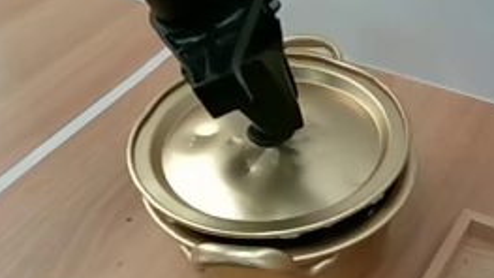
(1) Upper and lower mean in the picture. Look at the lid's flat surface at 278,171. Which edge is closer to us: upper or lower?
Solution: Lower.
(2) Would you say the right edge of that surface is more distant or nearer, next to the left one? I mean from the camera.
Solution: Nearer.
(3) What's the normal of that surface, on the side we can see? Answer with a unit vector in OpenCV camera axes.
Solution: [-0.11, -0.79, -0.61]
